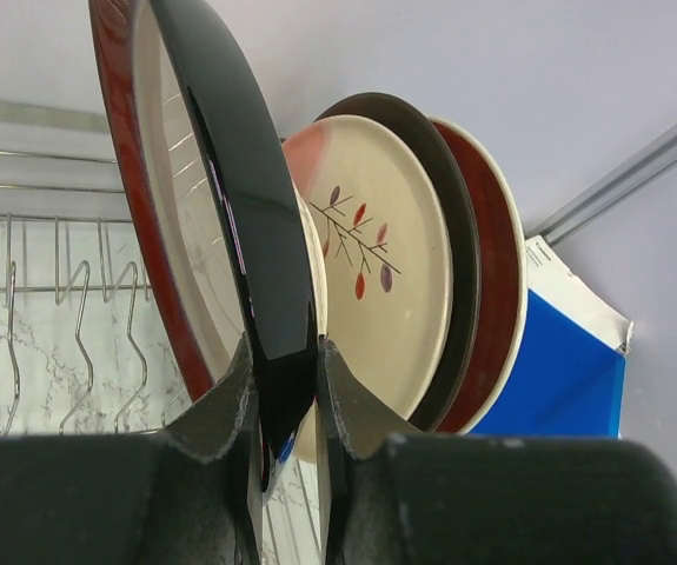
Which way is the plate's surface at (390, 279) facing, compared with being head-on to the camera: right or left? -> Left.
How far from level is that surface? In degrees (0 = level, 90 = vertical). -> 78°.
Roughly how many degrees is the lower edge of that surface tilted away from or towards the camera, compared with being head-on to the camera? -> 10° towards.
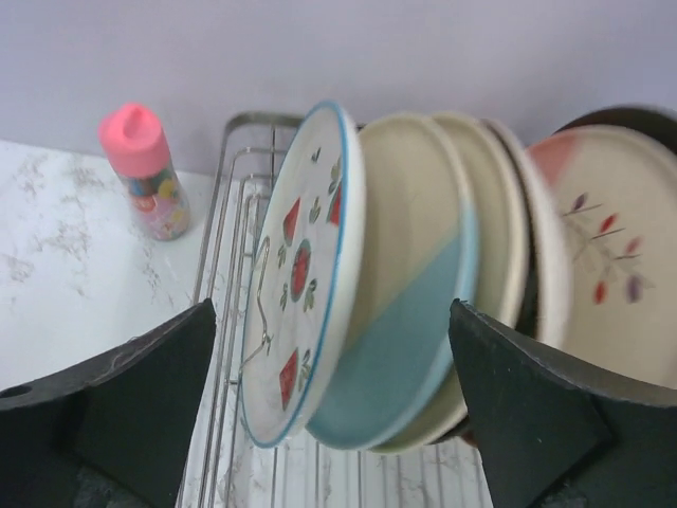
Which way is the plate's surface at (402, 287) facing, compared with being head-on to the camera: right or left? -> Left.
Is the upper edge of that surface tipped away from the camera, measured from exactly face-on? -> Yes.
